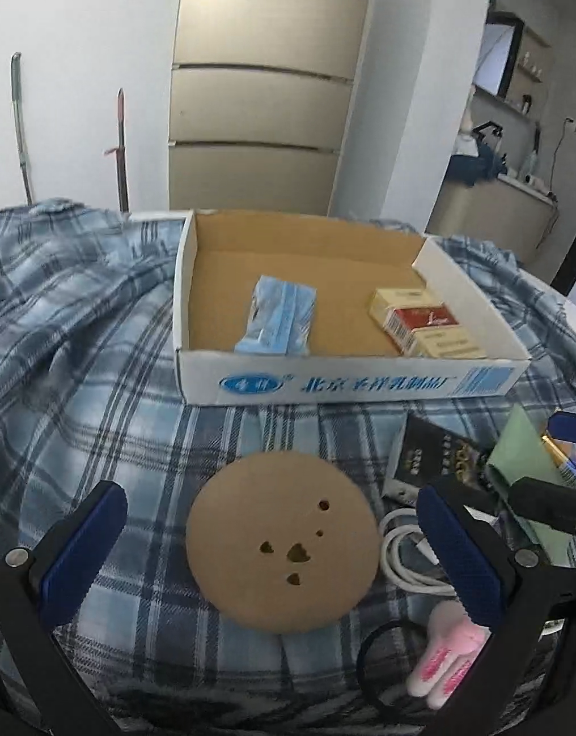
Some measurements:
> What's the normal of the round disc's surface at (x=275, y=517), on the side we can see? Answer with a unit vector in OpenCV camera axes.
[0.11, -0.68, -0.73]
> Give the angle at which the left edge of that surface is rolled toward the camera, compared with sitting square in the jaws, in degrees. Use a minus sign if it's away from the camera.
4
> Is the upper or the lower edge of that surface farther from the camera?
upper
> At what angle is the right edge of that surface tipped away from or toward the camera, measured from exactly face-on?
away by 5 deg
